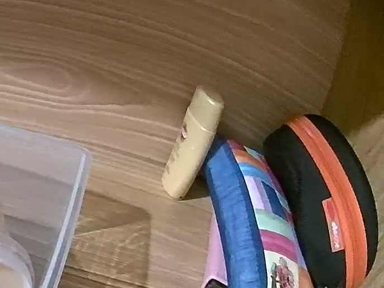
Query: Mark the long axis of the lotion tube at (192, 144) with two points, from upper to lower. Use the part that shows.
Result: (210, 90) and (169, 196)
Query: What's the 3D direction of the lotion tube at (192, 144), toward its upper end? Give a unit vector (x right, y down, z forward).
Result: (0.38, -0.83, -0.41)
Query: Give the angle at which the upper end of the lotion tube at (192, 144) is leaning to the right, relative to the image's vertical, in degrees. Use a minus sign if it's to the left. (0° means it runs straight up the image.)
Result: 21
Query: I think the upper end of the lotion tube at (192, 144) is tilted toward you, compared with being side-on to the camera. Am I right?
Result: yes
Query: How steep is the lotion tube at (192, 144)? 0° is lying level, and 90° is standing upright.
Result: 88°
